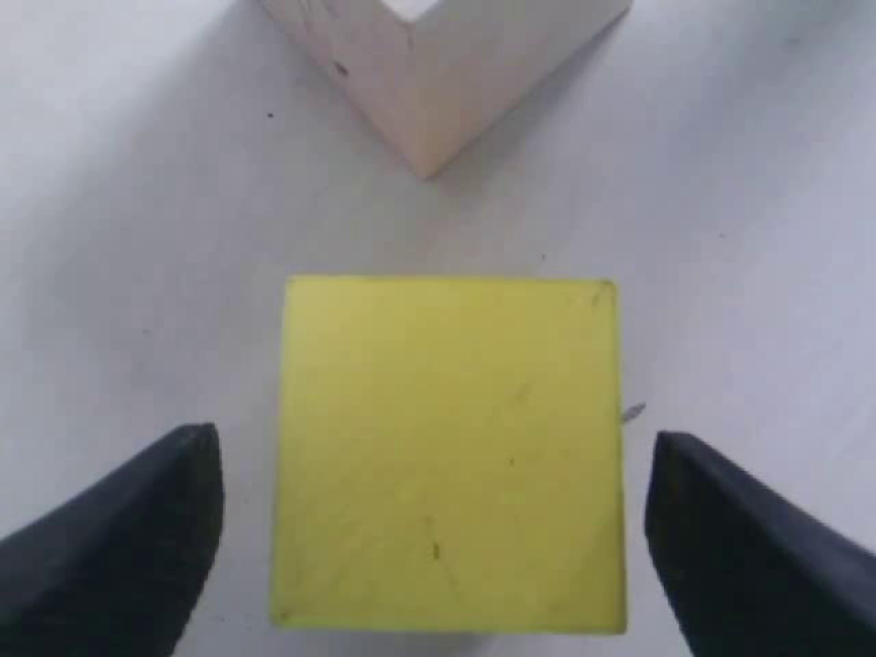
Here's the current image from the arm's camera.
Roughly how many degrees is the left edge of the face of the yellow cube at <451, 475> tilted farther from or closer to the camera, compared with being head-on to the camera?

Closer to the camera by 1°.

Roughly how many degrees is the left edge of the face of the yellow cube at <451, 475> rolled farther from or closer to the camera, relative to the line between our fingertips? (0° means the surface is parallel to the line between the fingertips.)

Farther from the camera by 1°.

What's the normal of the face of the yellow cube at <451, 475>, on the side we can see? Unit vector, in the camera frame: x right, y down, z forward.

x=-0.01, y=-0.10, z=-0.99

